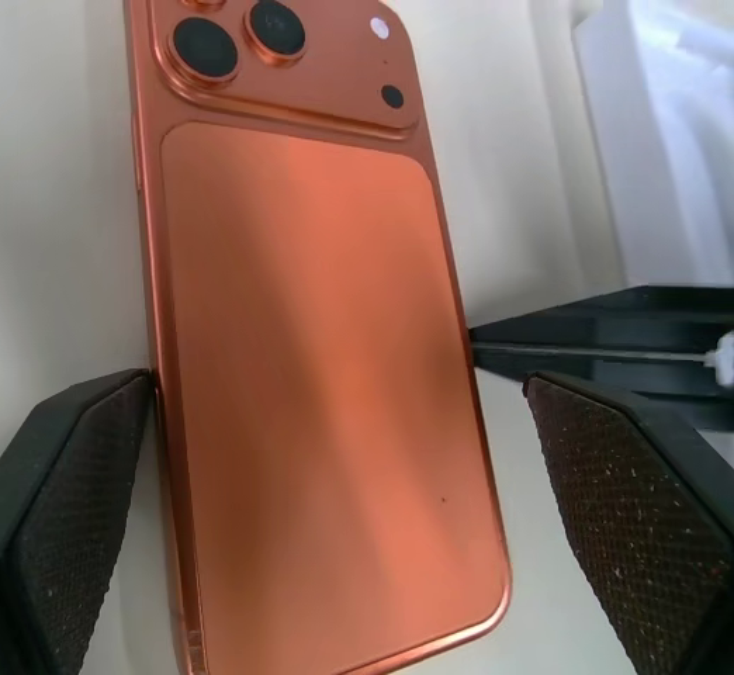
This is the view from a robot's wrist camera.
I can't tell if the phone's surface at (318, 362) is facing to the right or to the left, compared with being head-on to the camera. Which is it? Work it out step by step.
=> Normal (right, down, forward): [0.59, -0.21, -0.78]
Result: To the right
